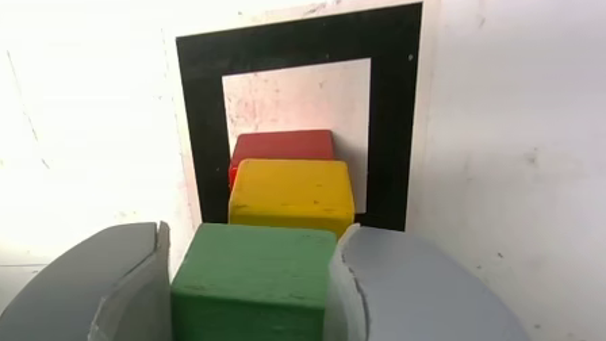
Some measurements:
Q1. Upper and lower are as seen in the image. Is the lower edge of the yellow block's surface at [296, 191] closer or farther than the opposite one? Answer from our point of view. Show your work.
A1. Normal (right, down, forward): (0.05, -0.89, -0.45)
Result: Closer

